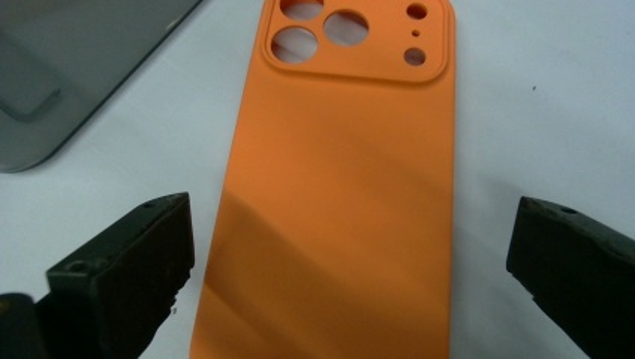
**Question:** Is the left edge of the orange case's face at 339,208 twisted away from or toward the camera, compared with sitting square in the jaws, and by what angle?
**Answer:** 3° away.

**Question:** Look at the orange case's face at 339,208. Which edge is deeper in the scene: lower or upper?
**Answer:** Upper.

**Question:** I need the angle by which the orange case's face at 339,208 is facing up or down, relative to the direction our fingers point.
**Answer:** 31° up.

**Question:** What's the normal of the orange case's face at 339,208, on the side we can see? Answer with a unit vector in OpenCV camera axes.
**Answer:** [-0.04, -0.23, -0.97]

